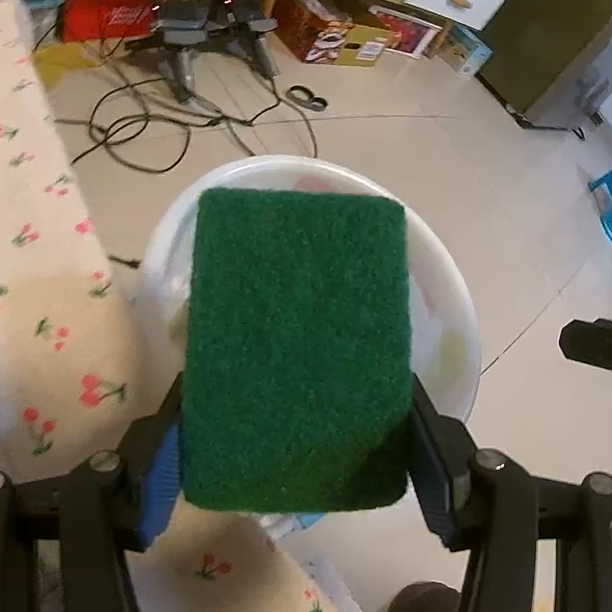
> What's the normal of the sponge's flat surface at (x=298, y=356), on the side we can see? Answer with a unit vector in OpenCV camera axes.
[0.10, -0.13, -0.99]
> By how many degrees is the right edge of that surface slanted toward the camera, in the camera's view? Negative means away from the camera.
-4
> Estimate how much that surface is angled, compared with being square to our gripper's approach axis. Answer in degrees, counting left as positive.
-4
